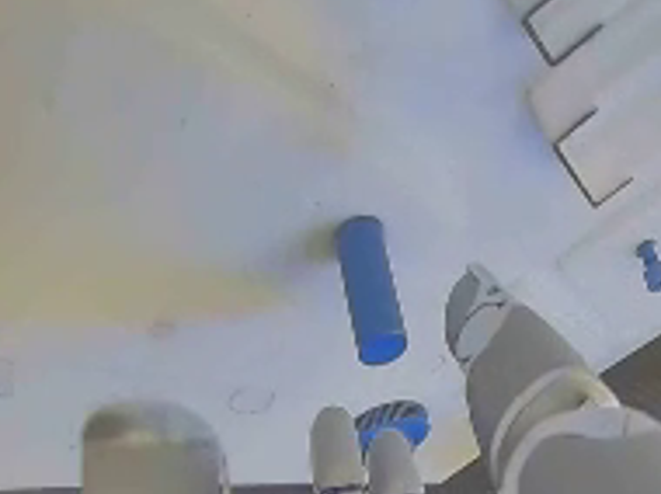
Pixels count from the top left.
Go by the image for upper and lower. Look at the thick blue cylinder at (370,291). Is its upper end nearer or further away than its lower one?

Further away

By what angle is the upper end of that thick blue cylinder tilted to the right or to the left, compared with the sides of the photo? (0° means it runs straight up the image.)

Left by 12 degrees

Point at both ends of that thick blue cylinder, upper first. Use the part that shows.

(354,217) and (387,363)

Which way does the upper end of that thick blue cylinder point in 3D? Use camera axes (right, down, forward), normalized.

[-0.18, -0.74, 0.65]

